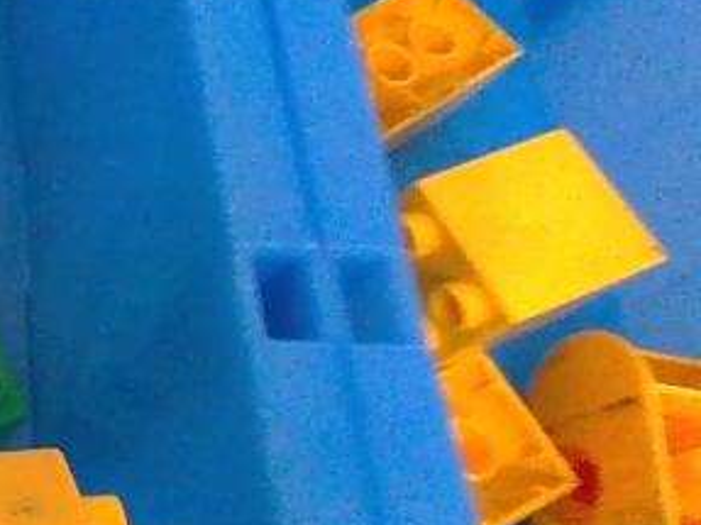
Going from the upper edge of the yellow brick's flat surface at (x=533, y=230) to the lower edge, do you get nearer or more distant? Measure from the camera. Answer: nearer
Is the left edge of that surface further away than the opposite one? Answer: no
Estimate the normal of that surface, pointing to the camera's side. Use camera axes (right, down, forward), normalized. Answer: x=0.43, y=-0.41, z=-0.80
